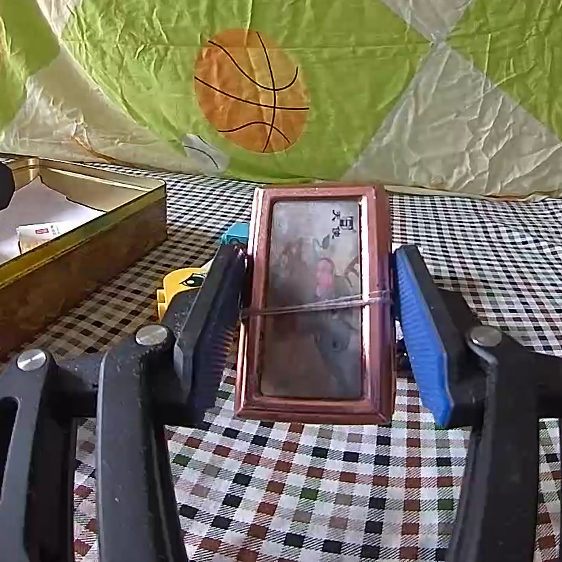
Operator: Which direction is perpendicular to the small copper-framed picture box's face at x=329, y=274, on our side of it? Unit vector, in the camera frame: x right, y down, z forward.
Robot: [-0.18, -0.28, -0.94]
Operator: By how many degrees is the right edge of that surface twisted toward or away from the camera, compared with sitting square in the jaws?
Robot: toward the camera by 6 degrees
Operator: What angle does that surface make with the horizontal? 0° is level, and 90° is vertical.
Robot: 46 degrees
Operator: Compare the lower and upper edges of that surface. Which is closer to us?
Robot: the lower edge
